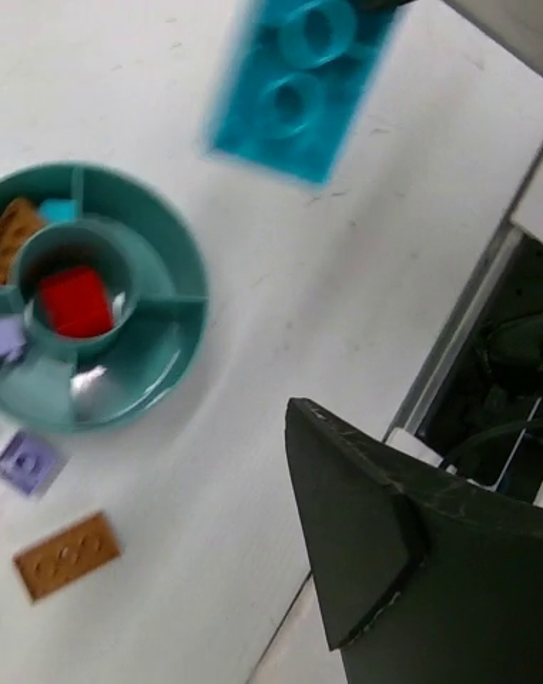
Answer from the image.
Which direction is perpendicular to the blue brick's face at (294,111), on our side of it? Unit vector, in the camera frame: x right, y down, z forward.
(0.14, 0.41, -0.90)
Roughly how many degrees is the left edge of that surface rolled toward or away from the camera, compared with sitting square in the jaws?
2° away
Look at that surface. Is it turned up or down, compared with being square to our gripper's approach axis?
Up
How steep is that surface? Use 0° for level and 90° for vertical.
34°
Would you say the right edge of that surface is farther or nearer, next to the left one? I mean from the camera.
Farther
